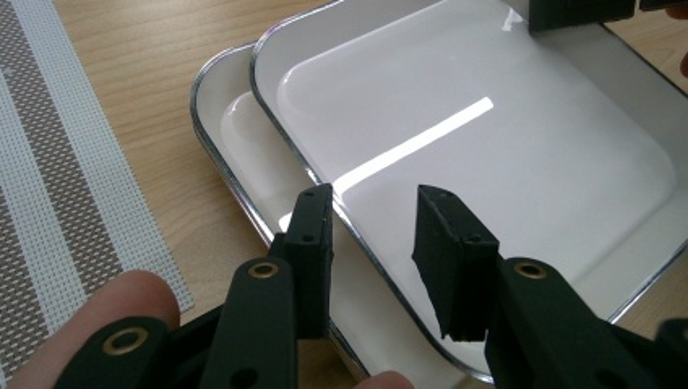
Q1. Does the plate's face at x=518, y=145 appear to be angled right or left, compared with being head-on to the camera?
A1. Right

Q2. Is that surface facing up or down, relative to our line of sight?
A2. Up

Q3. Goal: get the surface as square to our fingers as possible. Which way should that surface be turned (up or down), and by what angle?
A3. Turn it down by 39 degrees

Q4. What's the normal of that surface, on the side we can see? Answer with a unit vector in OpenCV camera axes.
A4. [0.21, -0.34, -0.92]

